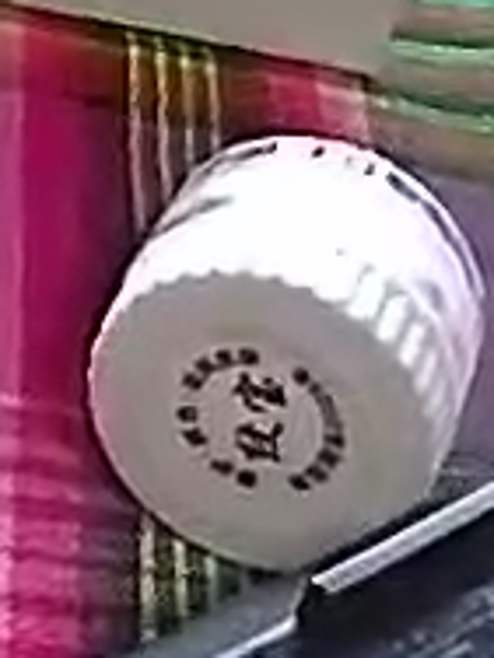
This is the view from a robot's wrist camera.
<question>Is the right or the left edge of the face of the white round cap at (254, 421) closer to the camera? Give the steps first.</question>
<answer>Normal (right, down, forward): (-0.27, 0.52, -0.81)
Result: the right edge</answer>
